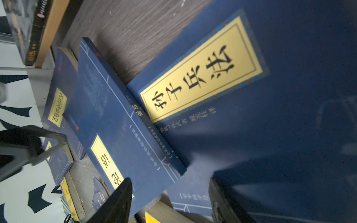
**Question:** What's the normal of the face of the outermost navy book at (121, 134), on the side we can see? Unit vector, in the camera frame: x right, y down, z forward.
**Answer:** [-0.53, 0.18, -0.83]

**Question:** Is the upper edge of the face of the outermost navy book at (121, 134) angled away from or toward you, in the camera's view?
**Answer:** toward

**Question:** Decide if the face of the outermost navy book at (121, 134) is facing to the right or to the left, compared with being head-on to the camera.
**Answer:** left

